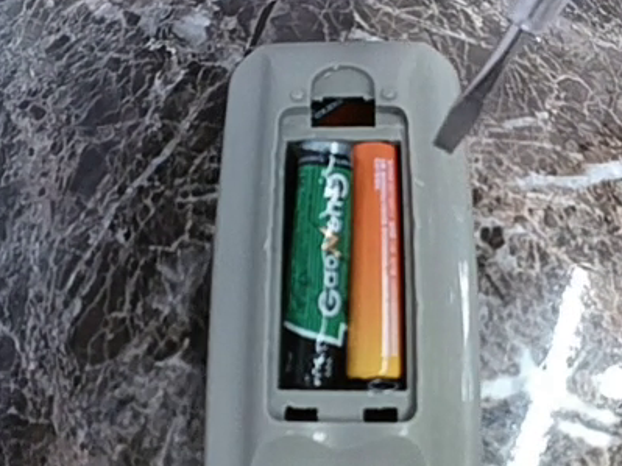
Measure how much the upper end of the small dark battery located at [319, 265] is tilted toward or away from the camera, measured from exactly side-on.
away by 13 deg

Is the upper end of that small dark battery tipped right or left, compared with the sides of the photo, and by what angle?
right by 4 deg

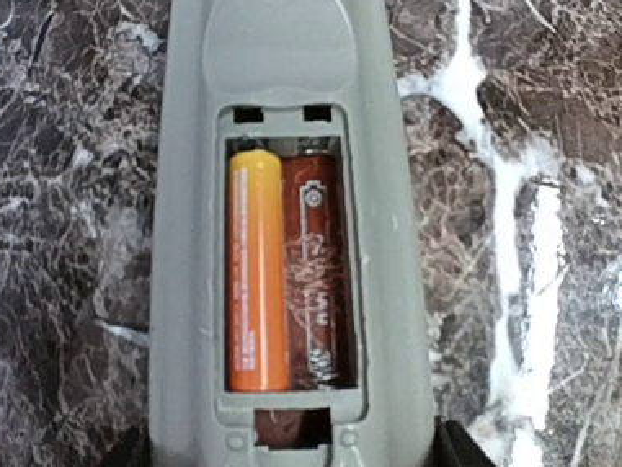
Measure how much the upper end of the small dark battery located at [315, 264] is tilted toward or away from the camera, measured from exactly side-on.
away by 20 deg

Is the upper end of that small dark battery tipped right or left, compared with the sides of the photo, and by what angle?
left by 3 deg

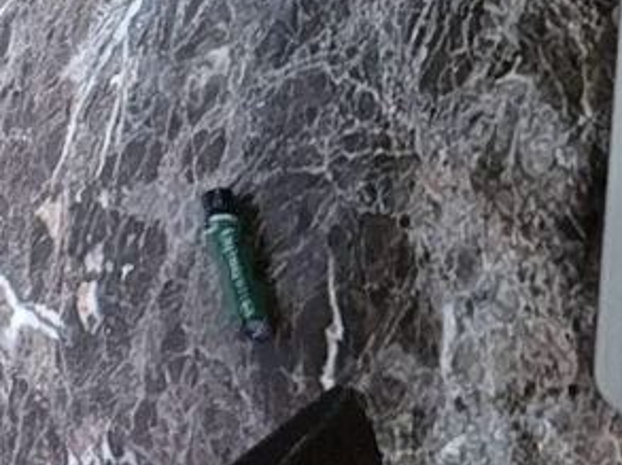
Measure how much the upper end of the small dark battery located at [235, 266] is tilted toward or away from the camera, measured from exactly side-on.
away by 15 deg

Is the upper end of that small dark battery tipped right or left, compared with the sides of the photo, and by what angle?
left by 17 deg

